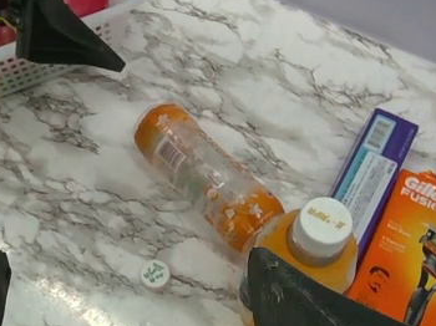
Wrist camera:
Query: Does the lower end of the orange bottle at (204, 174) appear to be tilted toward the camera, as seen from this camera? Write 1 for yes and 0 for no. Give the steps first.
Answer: Ends: lower (263, 234); upper (145, 114)
Axis, upper to lower (right, down, forward): (0.64, 0.64, -0.42)
Result: 1
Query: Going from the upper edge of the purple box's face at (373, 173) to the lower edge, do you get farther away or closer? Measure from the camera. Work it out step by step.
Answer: Normal (right, down, forward): (0.06, -0.52, -0.85)
Result: Closer
